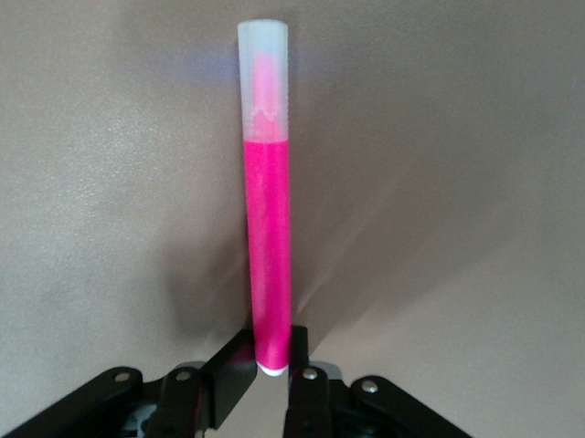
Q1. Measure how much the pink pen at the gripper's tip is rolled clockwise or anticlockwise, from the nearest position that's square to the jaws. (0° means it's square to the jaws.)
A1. 0 degrees

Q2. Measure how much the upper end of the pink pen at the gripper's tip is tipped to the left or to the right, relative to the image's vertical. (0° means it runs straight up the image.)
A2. left by 2 degrees

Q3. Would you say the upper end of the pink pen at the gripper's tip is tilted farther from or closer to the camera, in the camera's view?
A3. closer

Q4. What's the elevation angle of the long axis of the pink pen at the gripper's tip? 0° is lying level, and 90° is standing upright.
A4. 1 degree

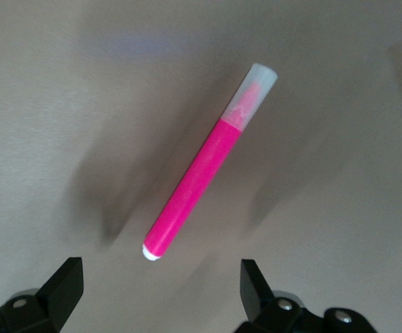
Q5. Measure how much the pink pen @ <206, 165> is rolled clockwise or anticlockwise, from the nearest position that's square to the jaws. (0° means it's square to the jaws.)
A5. clockwise by 32 degrees

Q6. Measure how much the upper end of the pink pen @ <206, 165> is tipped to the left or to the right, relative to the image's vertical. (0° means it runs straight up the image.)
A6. right by 33 degrees

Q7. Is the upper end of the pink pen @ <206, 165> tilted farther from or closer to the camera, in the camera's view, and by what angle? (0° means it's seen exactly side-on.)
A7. closer by 7 degrees

